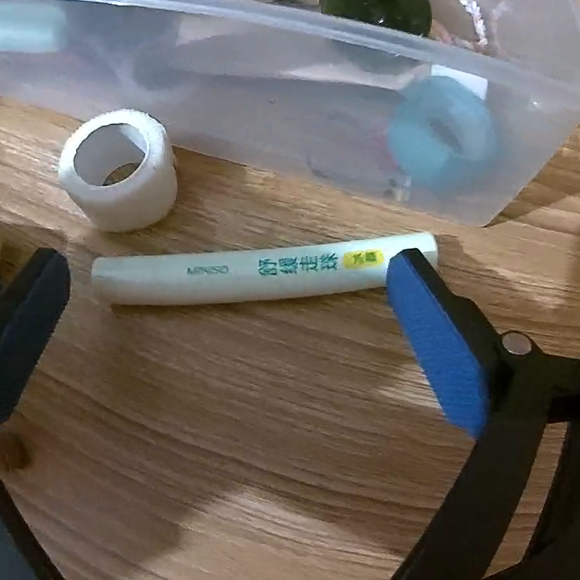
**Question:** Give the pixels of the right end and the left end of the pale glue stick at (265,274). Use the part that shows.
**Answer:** (437,248) and (91,285)

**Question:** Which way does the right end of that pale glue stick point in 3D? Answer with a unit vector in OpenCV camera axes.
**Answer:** (0.99, -0.11, 0.06)

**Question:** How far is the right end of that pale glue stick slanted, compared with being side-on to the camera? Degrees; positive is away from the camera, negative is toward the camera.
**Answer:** 0

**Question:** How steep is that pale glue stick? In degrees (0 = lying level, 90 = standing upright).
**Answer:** 0°

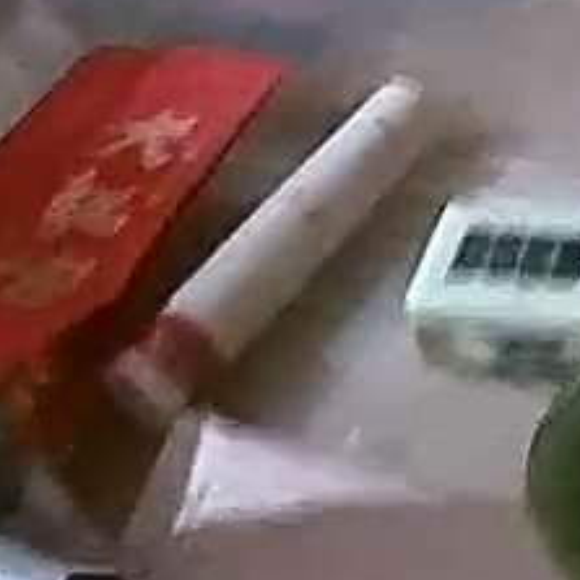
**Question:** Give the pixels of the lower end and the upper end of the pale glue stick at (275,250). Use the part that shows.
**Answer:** (128,409) and (424,93)

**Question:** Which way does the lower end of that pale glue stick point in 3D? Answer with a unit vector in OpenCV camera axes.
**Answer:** (-0.58, 0.63, -0.51)

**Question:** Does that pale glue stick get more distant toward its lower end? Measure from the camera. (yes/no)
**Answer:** no

